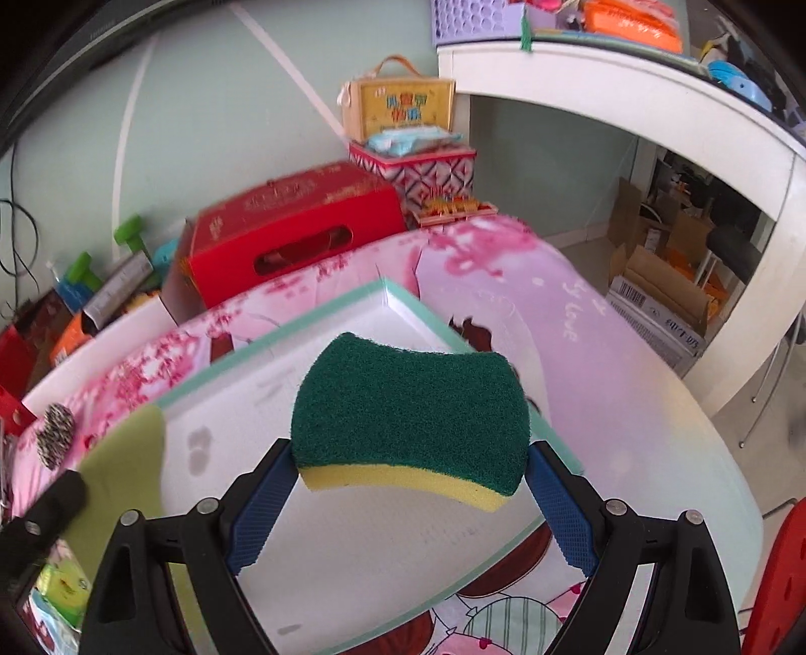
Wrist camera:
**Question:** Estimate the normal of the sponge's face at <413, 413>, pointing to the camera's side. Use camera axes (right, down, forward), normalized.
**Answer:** (0.00, -0.71, -0.70)

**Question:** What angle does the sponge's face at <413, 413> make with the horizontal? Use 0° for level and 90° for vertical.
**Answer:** 5°.

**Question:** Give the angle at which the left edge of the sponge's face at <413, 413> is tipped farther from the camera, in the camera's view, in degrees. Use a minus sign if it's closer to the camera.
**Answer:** -2

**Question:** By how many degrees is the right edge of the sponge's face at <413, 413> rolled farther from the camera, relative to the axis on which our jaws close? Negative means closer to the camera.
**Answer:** 0

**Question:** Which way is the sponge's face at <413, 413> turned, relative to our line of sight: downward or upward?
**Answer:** Up.

